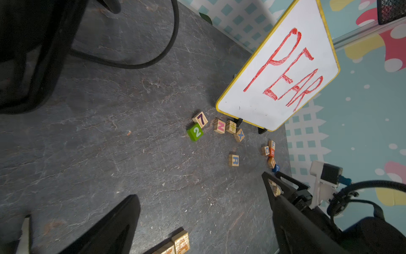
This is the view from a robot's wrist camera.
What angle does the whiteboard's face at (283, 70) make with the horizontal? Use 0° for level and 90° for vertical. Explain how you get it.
Normal (right, down, forward): x=0.34, y=0.72, z=-0.61
Up: x=0.64, y=-0.14, z=-0.76
Result: 55°
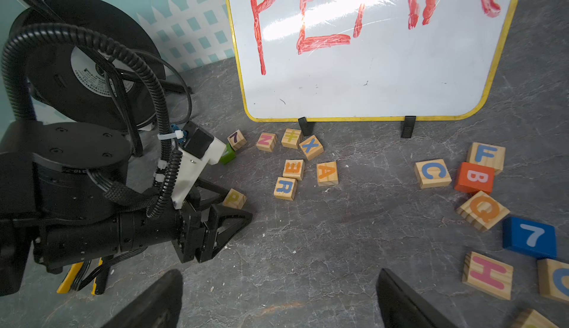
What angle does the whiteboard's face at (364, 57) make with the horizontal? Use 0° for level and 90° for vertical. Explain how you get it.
Normal (right, down, forward): x=-0.37, y=0.40, z=-0.84
Up: x=-0.31, y=-0.51, z=-0.80
Result: 54°
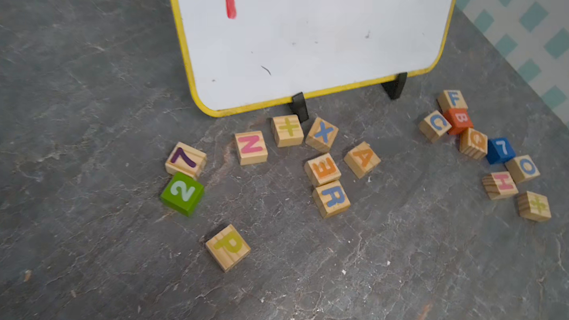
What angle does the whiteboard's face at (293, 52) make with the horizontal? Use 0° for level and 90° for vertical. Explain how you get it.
Normal (right, down, forward): x=0.48, y=0.32, z=-0.82
Up: x=0.22, y=-0.56, z=-0.80
Result: 54°
